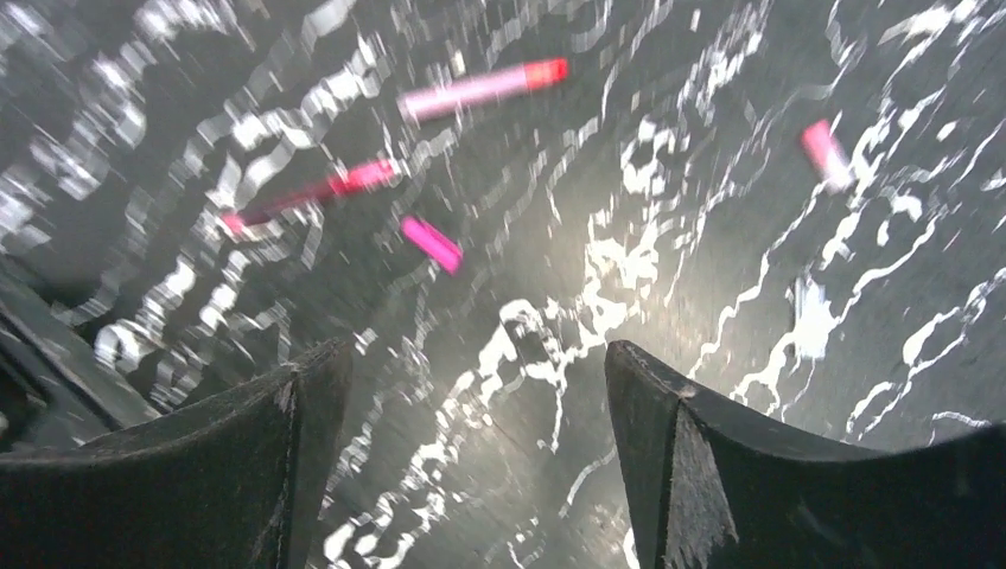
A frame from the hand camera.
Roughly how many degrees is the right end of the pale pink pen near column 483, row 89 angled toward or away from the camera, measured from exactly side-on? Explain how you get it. Ends: right column 568, row 66; left column 400, row 111
Axis, left to right (right, down, forward): x=0.97, y=-0.22, z=-0.09
Result: 2° toward.
